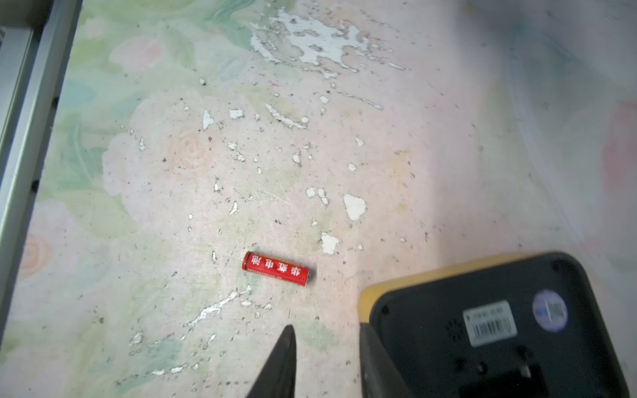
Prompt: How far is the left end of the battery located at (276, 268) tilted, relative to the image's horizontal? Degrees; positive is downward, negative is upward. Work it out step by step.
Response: Ends: left (243, 259); right (308, 277)
Result: -16

